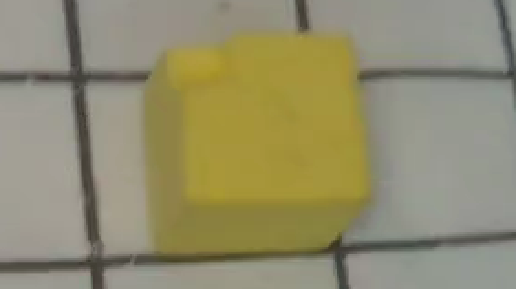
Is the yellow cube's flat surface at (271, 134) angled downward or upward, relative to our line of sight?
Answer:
up
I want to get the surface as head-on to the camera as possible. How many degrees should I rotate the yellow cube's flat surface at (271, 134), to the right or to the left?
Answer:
turn it 14° left
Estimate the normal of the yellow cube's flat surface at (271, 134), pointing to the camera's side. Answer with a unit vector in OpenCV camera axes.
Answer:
x=0.22, y=-0.35, z=-0.91
